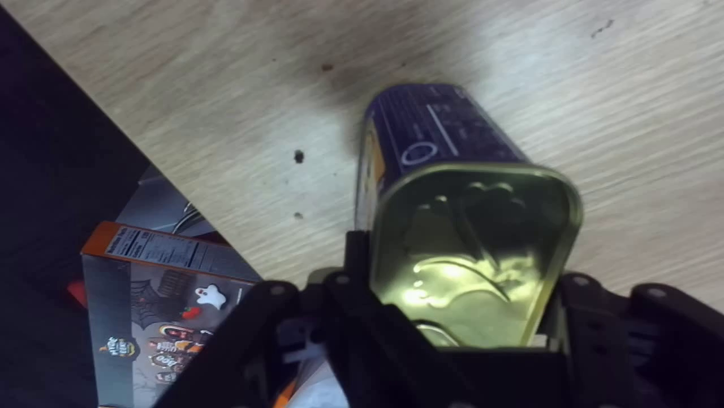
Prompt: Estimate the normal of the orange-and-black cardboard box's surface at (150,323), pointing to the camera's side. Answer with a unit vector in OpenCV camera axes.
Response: (0.01, 0.58, -0.82)

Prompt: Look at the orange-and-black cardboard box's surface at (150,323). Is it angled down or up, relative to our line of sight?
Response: down

